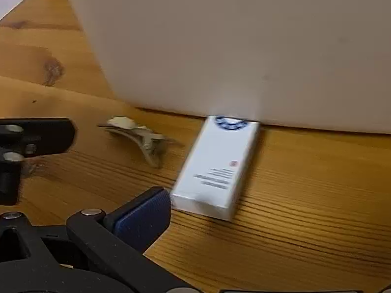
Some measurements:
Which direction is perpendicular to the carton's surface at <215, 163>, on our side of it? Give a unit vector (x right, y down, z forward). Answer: x=-0.20, y=-0.63, z=-0.75
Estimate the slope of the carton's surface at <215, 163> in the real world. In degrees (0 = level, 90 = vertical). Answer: 0 deg
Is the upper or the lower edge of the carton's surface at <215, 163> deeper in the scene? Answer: upper
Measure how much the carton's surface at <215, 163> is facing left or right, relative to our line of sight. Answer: left by 12 deg
